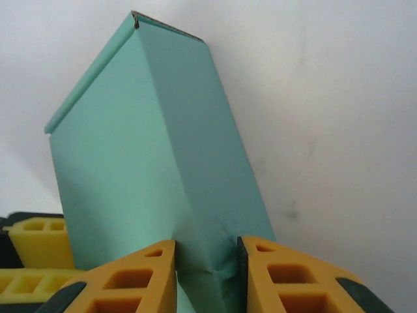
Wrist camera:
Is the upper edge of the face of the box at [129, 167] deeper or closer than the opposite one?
Closer
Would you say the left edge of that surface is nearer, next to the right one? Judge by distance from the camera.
No
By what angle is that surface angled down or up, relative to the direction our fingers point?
19 degrees up
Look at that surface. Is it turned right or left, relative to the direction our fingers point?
Left
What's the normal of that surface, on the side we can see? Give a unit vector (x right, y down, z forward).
(-0.59, 0.11, -0.80)
